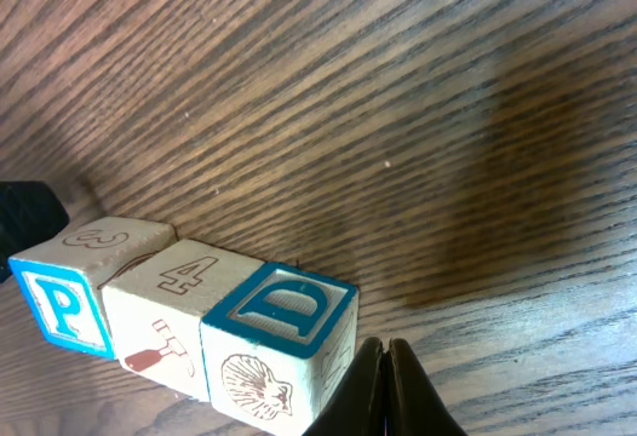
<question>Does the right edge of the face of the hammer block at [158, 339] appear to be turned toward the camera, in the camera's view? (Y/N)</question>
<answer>Y</answer>
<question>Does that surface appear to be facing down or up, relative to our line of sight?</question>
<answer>down</answer>
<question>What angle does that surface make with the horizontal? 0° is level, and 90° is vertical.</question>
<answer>1 degree</answer>
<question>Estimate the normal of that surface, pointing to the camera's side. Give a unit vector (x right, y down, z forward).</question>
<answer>(-0.44, 0.36, -0.82)</answer>
